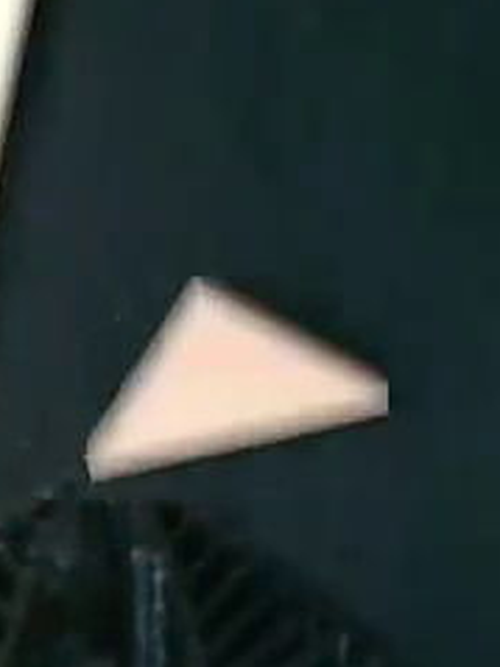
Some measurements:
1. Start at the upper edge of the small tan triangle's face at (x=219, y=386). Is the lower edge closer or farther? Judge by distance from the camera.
farther
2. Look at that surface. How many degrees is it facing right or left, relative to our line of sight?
left by 2°
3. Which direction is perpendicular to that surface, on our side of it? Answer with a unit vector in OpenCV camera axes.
(0.00, 0.34, -0.94)
